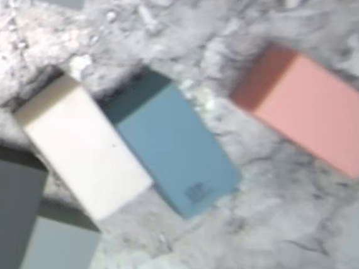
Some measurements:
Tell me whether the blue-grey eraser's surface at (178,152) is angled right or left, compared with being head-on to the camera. Right.
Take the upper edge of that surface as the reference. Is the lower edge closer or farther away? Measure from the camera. Farther away.
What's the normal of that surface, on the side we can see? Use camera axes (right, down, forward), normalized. x=0.61, y=0.42, z=-0.67
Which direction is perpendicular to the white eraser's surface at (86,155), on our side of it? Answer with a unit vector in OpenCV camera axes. x=0.61, y=0.43, z=-0.67
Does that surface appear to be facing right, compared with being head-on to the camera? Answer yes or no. Yes.
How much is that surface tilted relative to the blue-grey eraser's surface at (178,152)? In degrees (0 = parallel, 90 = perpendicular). 0 degrees.
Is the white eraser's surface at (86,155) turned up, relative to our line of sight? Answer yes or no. No.
